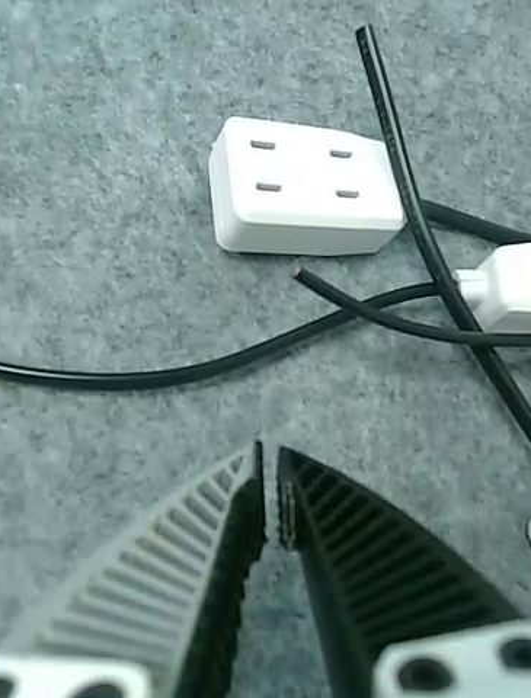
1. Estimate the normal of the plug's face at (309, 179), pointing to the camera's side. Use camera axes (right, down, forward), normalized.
[0.30, -0.27, -0.92]
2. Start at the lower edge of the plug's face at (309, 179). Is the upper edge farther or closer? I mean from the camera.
Farther.
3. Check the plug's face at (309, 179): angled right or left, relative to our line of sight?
Right.
